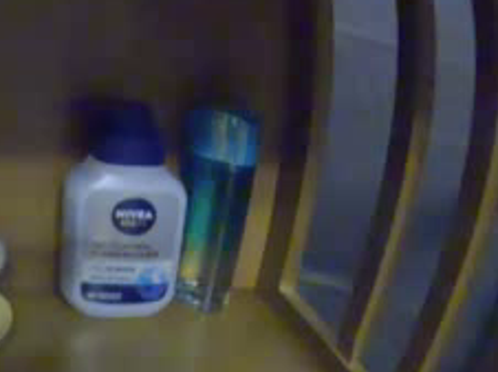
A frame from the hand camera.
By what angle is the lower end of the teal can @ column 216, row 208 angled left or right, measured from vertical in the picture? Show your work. Ends: lower column 198, row 311; upper column 227, row 107
Result: 8 degrees left
